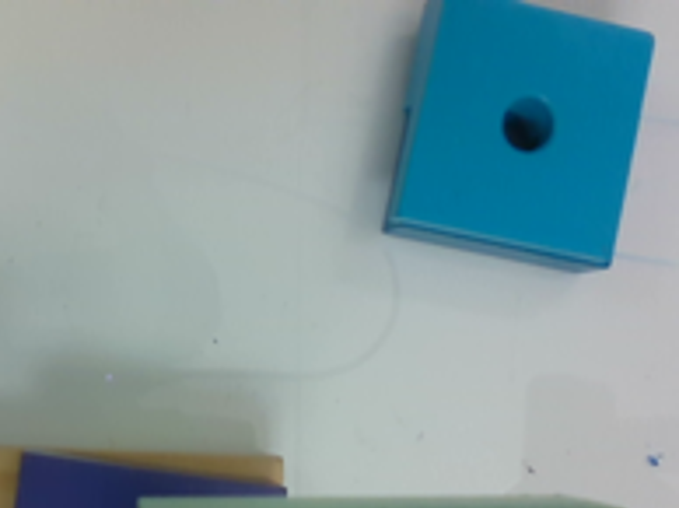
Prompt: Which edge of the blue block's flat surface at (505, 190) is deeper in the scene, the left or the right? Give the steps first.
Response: Normal (right, down, forward): (0.25, -0.07, -0.97)
Result: Right

